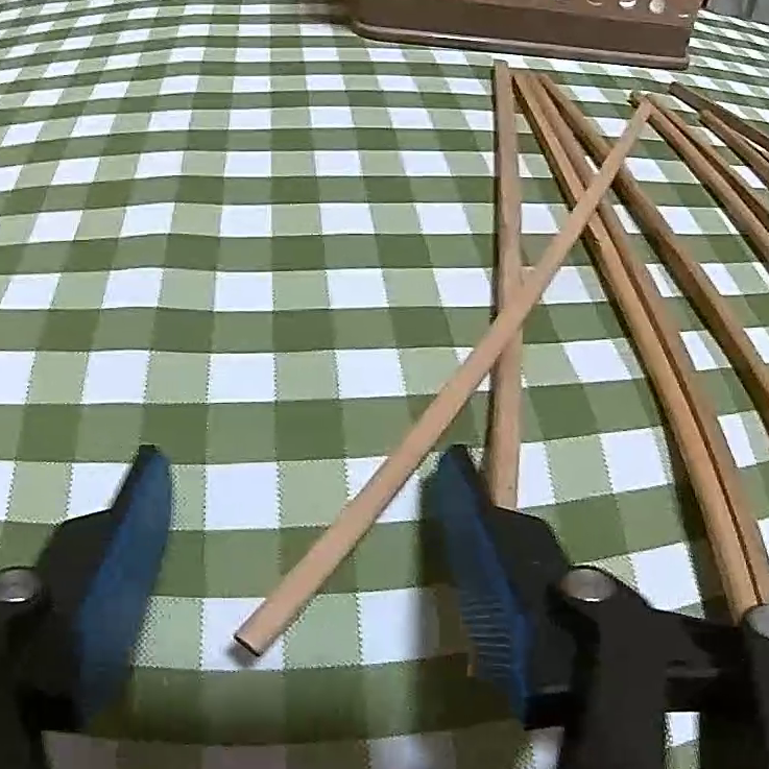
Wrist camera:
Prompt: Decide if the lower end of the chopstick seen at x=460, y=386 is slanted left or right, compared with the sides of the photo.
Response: Left.

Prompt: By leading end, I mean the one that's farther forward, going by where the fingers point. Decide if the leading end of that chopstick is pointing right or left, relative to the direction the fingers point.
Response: Right.

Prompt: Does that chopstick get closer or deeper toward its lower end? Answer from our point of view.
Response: Closer.

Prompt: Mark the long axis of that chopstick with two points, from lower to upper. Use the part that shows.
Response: x=243, y=647 and x=650, y=105

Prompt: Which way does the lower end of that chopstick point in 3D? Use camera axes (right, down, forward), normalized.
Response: [-0.55, 0.63, -0.54]

